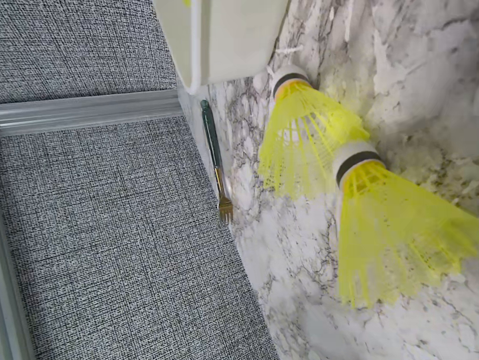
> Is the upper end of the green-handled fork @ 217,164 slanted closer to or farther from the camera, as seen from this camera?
Closer.
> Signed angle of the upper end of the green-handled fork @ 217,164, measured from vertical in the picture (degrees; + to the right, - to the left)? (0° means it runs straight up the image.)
-11
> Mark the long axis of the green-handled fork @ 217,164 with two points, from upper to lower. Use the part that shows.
204,99 and 228,223
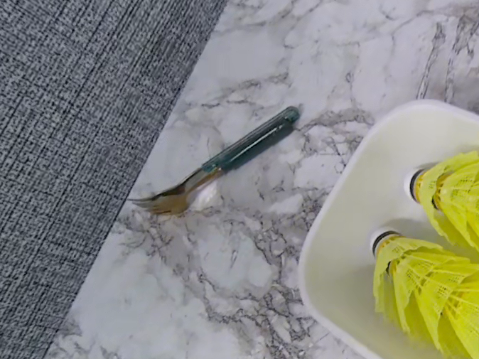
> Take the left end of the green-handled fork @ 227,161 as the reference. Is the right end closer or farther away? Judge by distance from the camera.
Closer.
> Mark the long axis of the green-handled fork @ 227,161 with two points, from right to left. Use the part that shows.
299,111 and 148,217
